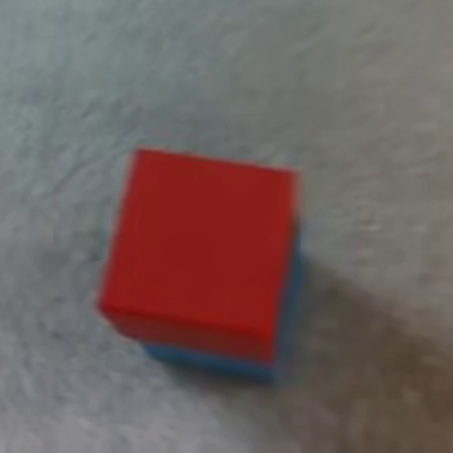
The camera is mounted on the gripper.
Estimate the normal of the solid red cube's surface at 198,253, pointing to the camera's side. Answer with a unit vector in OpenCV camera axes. x=-0.10, y=-0.26, z=-0.96
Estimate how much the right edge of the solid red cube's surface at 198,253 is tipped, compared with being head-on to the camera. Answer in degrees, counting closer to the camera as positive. 7
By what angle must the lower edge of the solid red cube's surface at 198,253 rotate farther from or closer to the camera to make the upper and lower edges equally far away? turn it farther from the camera by 14 deg
